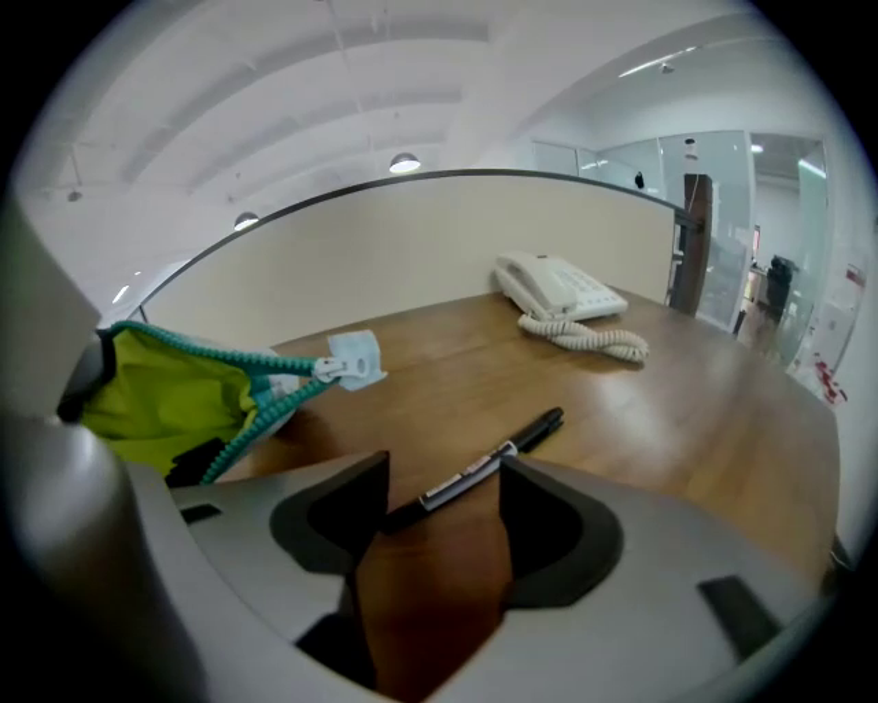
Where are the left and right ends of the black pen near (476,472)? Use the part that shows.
(380,526) and (561,409)
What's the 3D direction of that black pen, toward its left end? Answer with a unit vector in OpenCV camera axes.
x=-0.87, y=0.37, z=-0.32
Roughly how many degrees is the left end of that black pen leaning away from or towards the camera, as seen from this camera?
15 degrees towards the camera
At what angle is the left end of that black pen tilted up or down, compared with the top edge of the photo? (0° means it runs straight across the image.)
33 degrees down
